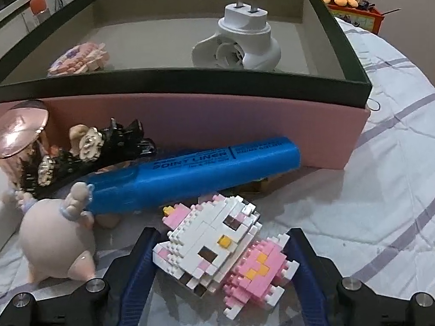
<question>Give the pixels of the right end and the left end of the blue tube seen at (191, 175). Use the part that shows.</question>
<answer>(298, 150) and (85, 200)</answer>
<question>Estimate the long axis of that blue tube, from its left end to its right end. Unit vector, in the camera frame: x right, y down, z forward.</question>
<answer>x=0.97, y=-0.22, z=0.13</answer>
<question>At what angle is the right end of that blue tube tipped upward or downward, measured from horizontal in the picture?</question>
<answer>13 degrees up</answer>
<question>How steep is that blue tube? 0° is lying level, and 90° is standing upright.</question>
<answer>1 degree</answer>
